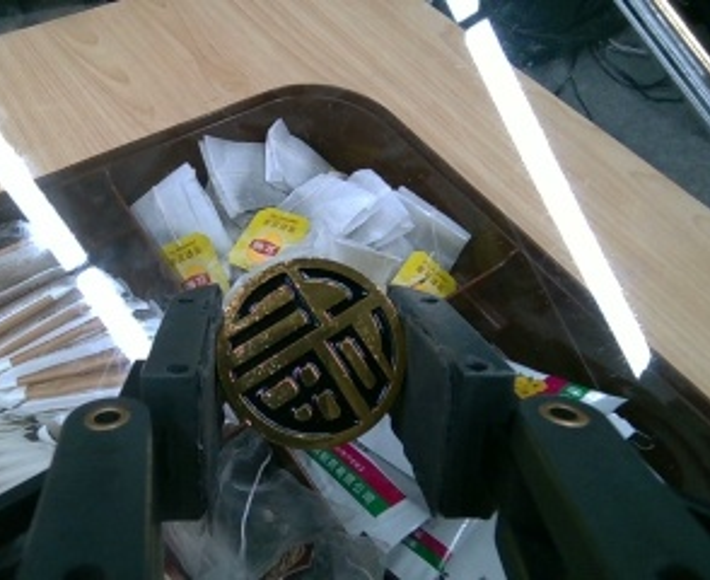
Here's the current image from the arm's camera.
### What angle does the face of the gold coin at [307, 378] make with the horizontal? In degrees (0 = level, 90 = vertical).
12 degrees.

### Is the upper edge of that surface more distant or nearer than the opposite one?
More distant.

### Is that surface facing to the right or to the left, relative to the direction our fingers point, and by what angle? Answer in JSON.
{"direction": "left", "degrees": 4}

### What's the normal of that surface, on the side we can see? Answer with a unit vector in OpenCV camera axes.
(0.12, -0.37, -0.92)

